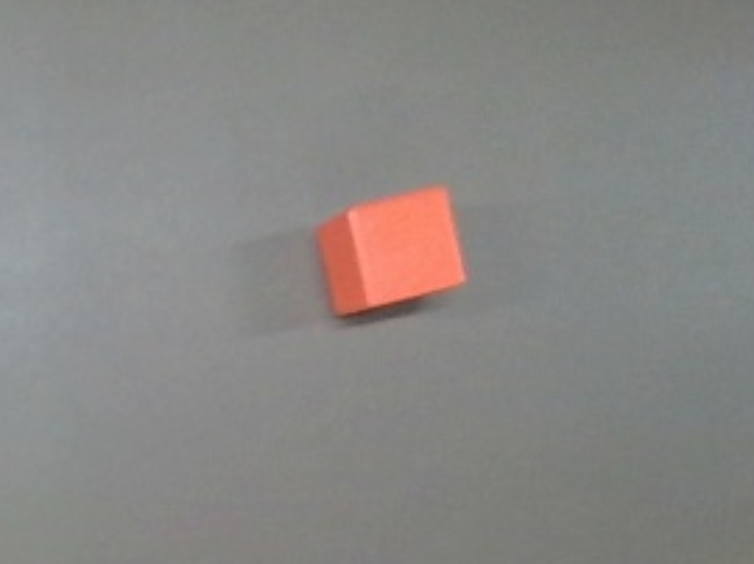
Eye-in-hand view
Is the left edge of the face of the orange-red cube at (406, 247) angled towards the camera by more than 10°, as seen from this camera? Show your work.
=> Normal (right, down, forward): (0.34, -0.10, -0.93)
Result: Yes.
